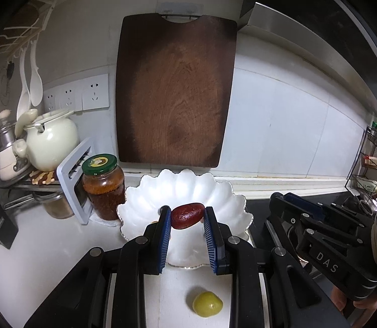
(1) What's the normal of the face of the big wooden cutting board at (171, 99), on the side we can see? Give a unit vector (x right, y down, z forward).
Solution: x=0.04, y=0.47, z=-0.88
